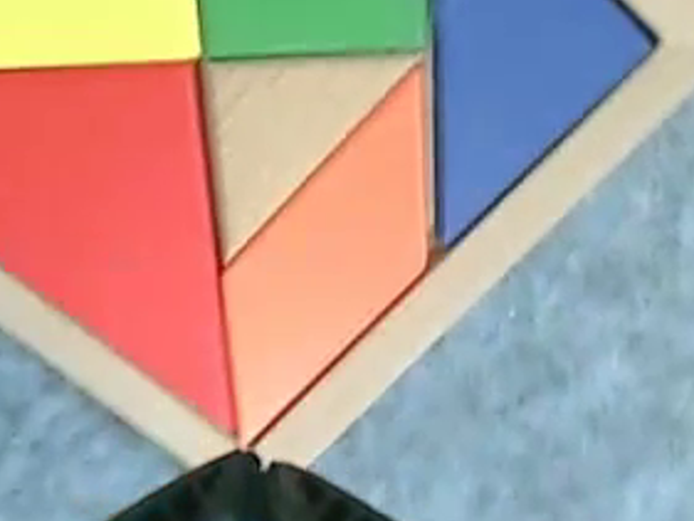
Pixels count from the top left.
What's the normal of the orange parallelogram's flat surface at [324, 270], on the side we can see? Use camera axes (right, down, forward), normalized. x=0.04, y=0.39, z=-0.92
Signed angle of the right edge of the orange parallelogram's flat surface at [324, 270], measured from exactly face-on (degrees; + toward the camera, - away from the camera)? -1
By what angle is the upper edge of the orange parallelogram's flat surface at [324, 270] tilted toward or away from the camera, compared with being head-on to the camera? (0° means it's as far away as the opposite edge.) 24° toward the camera
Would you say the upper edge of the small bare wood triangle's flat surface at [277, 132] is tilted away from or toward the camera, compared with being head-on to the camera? Toward the camera
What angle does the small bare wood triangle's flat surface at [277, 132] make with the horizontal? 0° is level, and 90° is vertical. 2°
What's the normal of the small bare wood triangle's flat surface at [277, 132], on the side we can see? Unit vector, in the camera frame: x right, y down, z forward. x=0.04, y=0.39, z=-0.92
